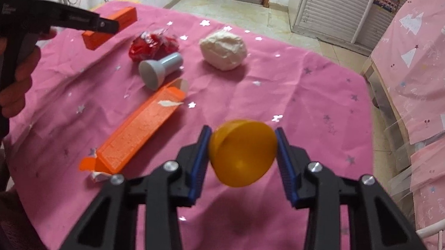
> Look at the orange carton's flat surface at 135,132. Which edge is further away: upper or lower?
Upper
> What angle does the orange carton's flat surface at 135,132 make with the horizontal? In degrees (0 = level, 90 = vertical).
5 degrees
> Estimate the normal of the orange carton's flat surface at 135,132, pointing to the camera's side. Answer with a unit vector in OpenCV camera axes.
x=0.13, y=-0.53, z=-0.84
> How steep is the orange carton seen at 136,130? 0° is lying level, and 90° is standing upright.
1 degree
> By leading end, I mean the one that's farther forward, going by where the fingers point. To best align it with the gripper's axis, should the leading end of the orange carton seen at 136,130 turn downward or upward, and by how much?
Turn it down by 25 degrees
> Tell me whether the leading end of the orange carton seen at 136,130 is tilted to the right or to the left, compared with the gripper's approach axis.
Right
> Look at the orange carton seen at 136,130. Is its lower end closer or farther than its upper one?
Closer
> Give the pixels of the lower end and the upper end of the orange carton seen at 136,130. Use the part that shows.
89,180 and 187,82
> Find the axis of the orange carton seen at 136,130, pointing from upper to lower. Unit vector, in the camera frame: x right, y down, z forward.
x=-0.51, y=0.69, z=-0.51
